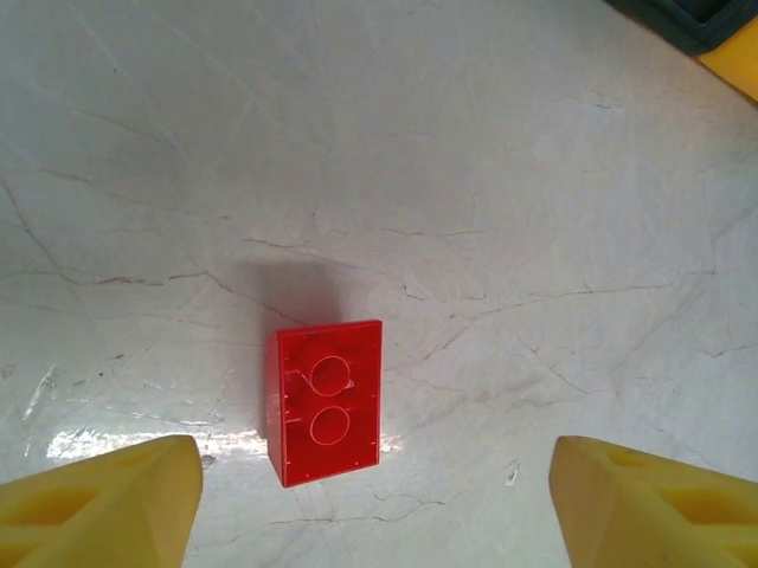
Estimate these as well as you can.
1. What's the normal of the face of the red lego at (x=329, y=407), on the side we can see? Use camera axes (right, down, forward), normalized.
(0.50, 0.16, -0.85)
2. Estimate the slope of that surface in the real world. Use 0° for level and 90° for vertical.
3°
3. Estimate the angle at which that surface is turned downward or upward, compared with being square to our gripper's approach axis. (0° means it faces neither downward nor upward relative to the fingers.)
upward by 15°
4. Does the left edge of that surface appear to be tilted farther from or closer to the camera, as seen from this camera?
closer to the camera
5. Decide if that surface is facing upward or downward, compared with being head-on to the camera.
downward
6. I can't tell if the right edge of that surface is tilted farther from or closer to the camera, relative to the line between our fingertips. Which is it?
farther from the camera
